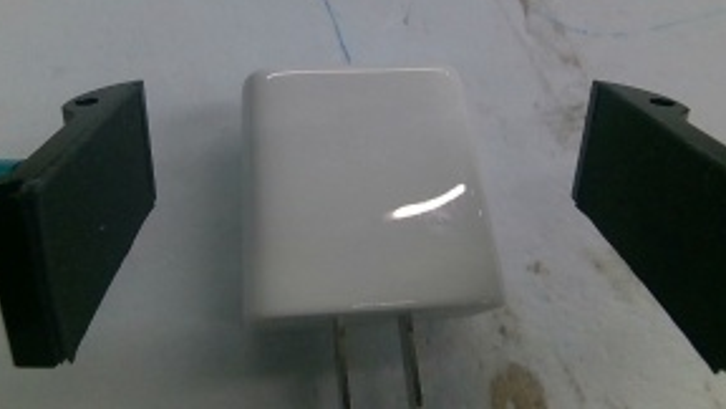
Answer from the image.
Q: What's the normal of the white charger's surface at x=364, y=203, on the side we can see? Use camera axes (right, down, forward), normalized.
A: [0.09, -0.29, -0.95]
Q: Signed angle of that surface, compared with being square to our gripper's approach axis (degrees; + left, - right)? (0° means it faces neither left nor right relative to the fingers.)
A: -1
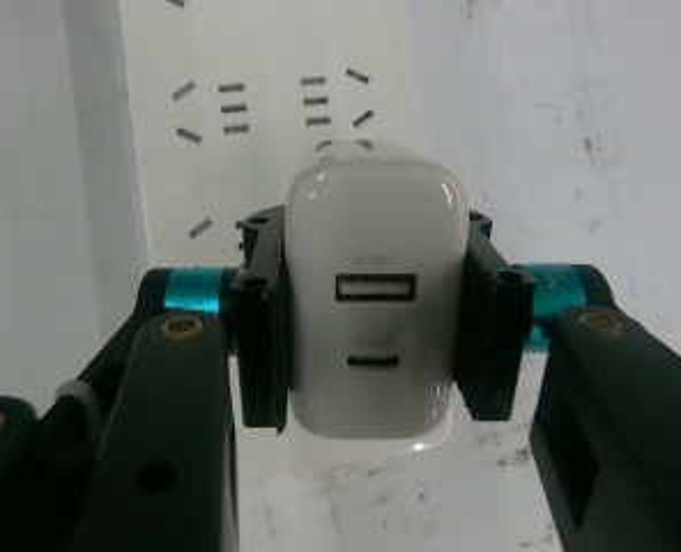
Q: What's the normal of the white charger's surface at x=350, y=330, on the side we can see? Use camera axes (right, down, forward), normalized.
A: [-0.02, 0.26, -0.97]
